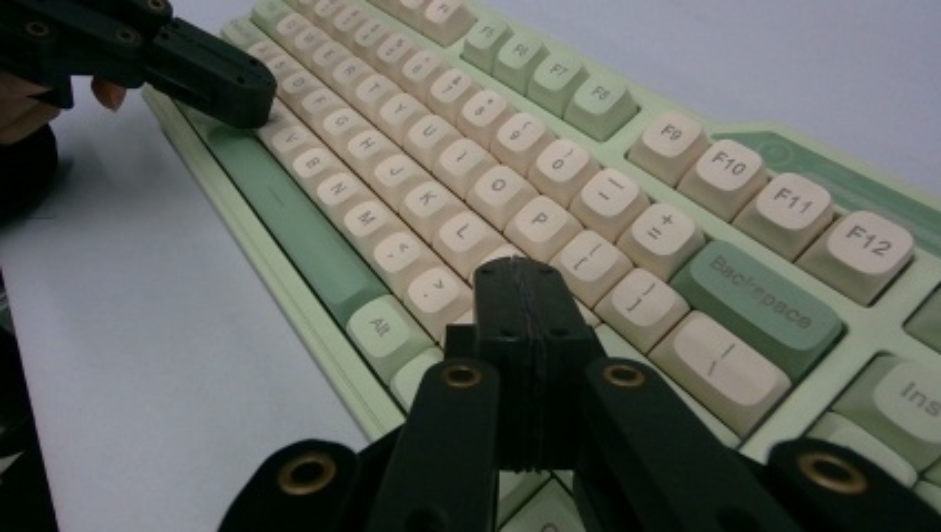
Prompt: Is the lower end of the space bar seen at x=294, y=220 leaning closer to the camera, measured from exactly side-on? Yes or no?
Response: Yes

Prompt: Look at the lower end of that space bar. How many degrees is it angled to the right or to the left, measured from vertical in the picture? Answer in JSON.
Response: {"direction": "right", "degrees": 39}

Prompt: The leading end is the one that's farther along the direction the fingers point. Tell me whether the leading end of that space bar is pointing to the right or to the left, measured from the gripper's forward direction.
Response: Left

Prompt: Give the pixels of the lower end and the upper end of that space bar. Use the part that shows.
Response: x=365, y=309 and x=213, y=119

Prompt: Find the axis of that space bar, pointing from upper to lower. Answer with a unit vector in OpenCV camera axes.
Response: (0.63, 0.60, -0.50)

